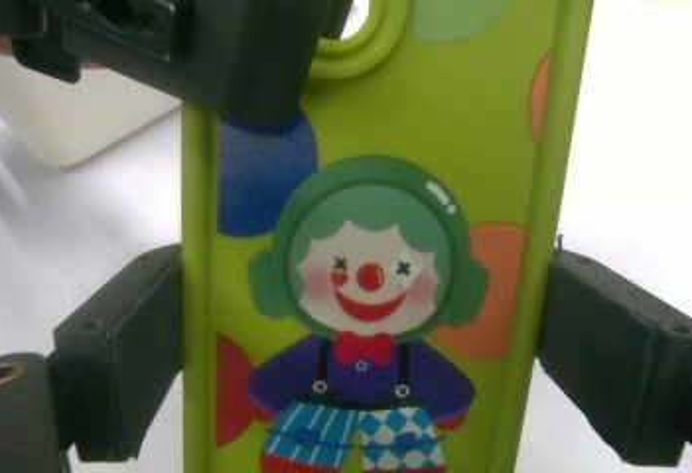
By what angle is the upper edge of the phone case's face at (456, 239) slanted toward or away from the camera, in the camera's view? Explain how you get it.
Normal (right, down, forward): (0.03, 0.18, -0.98)
Result: 11° toward
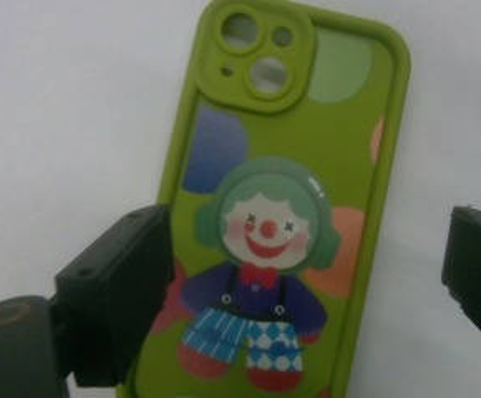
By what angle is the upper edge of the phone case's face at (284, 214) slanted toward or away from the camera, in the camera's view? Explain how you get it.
Normal (right, down, forward): (-0.06, -0.05, -1.00)
Result: 0°
